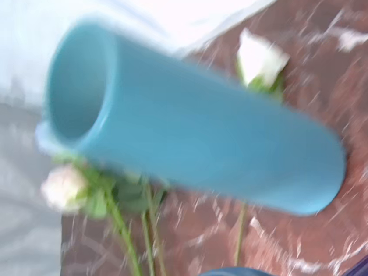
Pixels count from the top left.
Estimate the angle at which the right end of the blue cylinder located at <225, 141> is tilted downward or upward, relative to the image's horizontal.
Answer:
20° downward
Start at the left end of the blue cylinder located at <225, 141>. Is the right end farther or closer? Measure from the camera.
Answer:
Farther
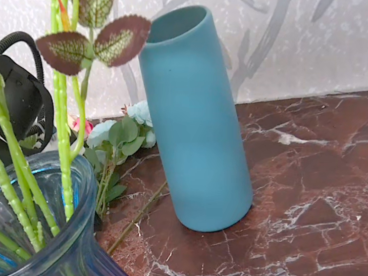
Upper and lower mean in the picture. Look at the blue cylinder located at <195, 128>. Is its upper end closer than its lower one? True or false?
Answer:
True
